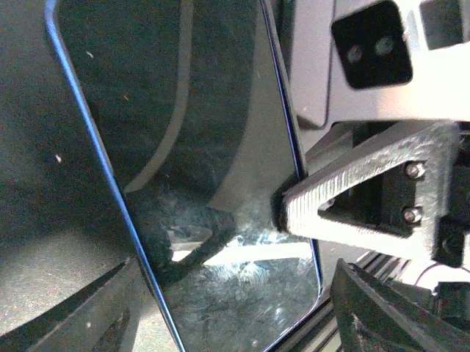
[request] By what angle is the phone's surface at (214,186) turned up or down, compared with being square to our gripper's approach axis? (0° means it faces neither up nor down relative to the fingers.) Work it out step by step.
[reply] Normal (right, down, forward): [0.51, 0.13, -0.85]
Fingers: [0.02, -0.42, 0.91]
Result: 16 degrees up.
